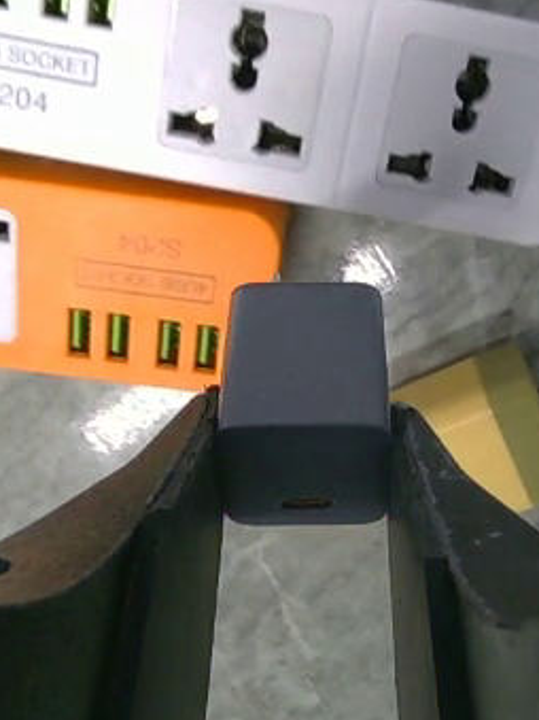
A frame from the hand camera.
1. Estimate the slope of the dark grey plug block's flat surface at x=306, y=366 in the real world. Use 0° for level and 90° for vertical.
67°
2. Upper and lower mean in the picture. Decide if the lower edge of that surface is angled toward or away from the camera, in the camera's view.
toward the camera
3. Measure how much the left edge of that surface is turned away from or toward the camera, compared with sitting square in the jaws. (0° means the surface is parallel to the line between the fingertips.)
0°
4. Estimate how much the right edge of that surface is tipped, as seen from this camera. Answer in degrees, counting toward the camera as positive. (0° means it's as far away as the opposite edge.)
2
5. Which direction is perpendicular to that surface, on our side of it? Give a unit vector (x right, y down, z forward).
[-0.06, -0.66, -0.75]
